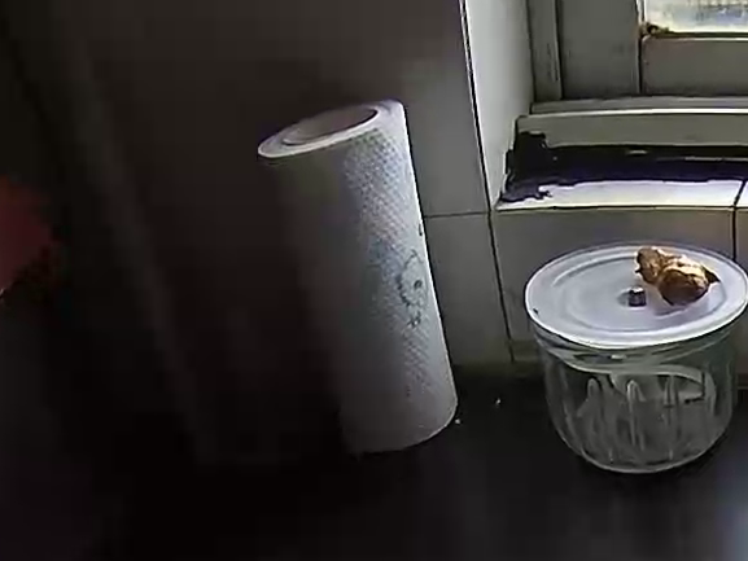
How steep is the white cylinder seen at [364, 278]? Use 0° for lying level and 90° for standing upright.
89 degrees
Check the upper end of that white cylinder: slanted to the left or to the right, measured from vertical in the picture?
left
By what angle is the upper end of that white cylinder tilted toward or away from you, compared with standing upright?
0 degrees
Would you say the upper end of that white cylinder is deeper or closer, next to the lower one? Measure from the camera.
closer
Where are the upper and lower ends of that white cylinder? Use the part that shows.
[331, 110] and [406, 446]
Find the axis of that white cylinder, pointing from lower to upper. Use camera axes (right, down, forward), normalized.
x=-0.23, y=-0.89, z=-0.39
